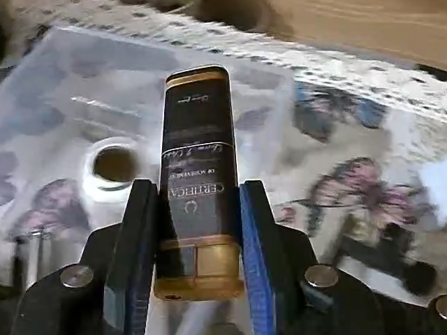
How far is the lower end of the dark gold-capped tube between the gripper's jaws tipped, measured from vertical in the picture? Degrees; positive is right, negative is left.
-1

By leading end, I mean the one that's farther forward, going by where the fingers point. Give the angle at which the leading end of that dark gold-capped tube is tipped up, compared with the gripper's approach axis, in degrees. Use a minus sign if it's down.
32

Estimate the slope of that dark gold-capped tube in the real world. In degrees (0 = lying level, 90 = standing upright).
4 degrees.

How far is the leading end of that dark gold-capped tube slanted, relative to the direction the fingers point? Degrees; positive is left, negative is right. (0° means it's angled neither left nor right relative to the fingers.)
-1

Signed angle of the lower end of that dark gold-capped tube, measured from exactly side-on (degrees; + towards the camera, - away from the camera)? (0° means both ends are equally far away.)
33

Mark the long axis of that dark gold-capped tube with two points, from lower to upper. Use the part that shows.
(198, 301) and (201, 65)

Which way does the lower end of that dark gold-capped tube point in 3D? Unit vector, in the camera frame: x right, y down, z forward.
(0.03, 0.84, -0.54)

